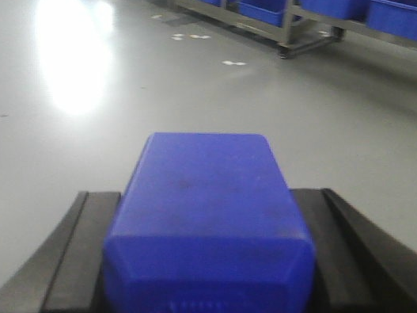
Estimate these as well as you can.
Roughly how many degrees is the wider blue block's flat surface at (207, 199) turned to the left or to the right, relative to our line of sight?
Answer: 3 degrees right.
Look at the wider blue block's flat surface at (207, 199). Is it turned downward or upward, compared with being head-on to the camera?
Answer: Up.
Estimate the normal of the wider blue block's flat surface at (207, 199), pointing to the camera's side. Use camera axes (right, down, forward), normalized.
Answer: (0.03, -0.88, -0.47)
